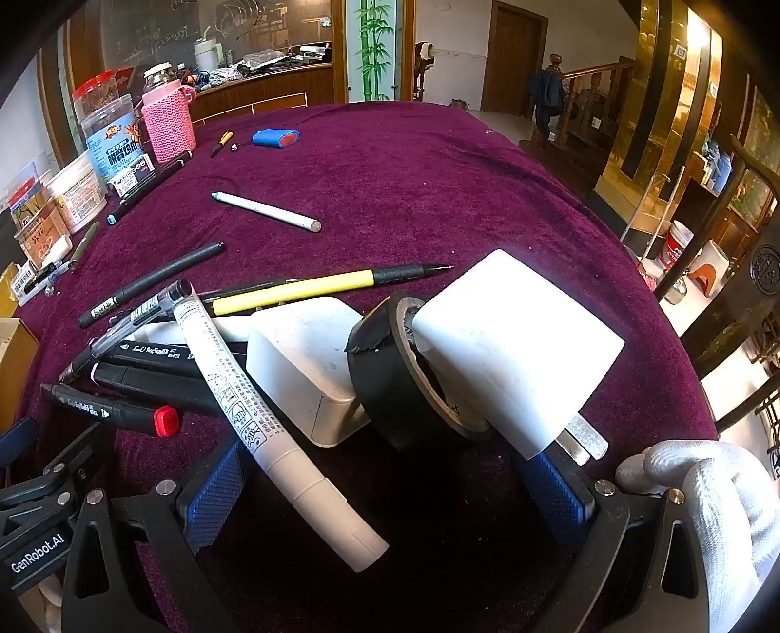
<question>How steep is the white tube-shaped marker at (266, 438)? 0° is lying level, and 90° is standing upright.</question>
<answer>4 degrees</answer>
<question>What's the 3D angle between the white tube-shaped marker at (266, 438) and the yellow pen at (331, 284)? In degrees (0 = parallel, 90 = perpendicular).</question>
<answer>62 degrees</answer>
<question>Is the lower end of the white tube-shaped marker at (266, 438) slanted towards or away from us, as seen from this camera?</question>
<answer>towards us</answer>
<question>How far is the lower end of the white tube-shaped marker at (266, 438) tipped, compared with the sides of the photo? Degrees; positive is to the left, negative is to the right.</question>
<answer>-37</answer>
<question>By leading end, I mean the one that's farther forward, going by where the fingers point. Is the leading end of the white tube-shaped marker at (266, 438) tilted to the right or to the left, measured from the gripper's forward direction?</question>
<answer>to the left</answer>
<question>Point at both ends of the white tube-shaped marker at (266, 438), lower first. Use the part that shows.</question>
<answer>(376, 559) and (182, 299)</answer>
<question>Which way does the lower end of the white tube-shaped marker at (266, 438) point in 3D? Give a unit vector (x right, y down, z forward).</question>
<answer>(0.70, 0.60, -0.38)</answer>
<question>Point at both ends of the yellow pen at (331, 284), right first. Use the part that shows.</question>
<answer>(452, 267) and (212, 308)</answer>
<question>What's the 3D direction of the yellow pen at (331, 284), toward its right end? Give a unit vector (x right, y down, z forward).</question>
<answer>(0.95, -0.17, 0.25)</answer>
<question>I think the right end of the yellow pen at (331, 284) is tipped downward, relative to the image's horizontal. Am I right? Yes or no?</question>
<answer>no</answer>
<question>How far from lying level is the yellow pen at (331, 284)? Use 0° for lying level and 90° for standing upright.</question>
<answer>4 degrees</answer>
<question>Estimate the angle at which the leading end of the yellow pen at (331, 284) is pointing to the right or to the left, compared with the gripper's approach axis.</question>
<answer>to the right by 75 degrees</answer>
